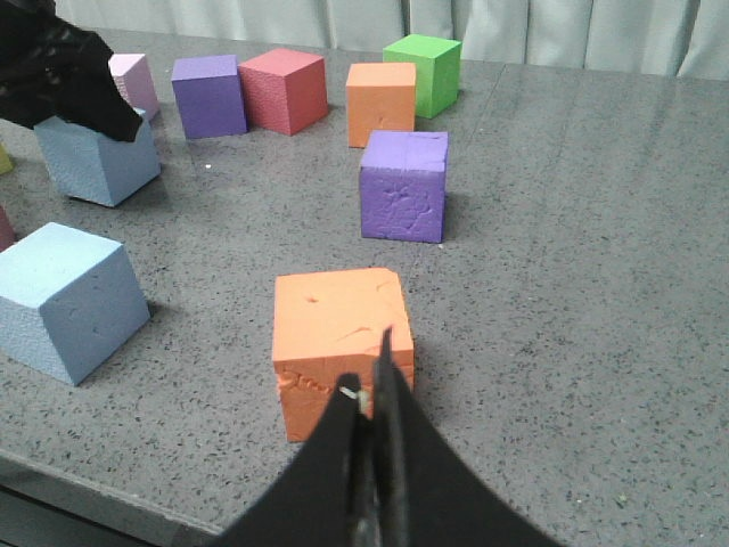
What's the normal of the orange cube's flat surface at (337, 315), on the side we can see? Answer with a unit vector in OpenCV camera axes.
[-0.01, -0.77, -0.63]
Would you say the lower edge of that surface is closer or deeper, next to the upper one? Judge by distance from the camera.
Closer
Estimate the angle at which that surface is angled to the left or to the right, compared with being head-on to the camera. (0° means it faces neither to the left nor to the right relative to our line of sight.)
Left by 4°
